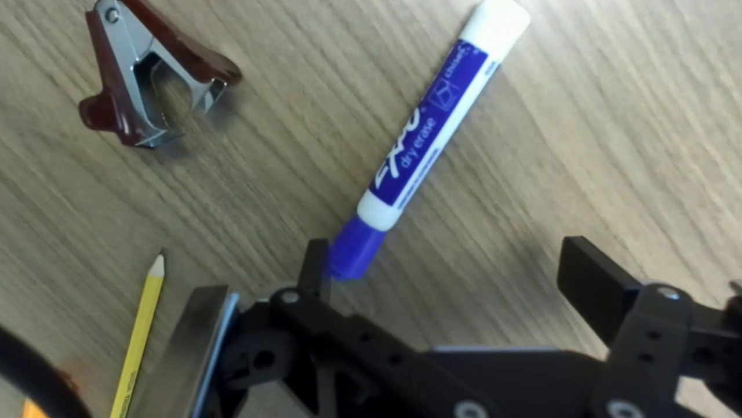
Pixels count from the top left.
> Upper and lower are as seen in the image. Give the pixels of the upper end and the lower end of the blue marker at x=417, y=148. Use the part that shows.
x=511, y=0 and x=335, y=278
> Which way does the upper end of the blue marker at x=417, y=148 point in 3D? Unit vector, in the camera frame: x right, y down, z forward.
x=0.51, y=-0.82, z=-0.26
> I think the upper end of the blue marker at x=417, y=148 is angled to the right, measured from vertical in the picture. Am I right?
yes
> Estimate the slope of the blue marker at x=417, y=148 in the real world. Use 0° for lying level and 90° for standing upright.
1 degree
